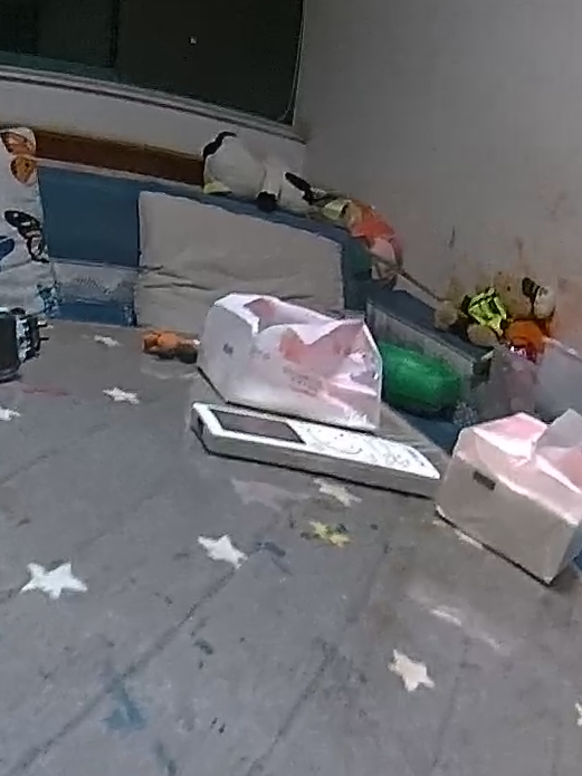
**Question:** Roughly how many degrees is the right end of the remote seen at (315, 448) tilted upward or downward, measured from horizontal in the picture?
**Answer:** Downward by 12°.

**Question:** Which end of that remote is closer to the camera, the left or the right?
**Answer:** The left end.

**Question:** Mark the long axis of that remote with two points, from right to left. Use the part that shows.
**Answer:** (440, 476) and (187, 424)

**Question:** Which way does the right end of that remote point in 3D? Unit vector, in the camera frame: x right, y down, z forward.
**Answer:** x=0.91, y=0.16, z=0.39

